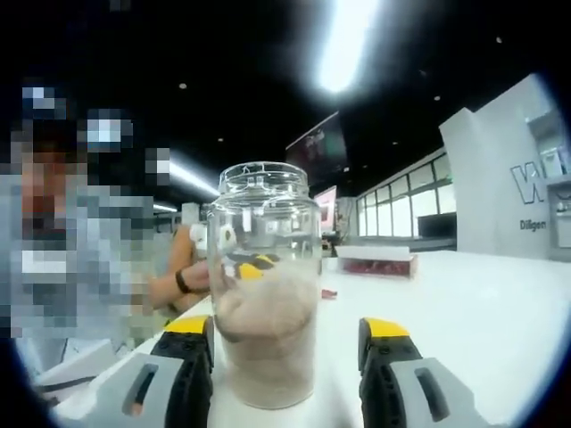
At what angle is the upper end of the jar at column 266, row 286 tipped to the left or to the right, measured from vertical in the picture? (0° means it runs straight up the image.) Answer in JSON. {"direction": "left", "degrees": 1}
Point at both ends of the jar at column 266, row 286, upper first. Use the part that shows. column 268, row 161 and column 271, row 408
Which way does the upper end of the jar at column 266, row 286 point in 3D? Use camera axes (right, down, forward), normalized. x=0.01, y=-0.99, z=0.11
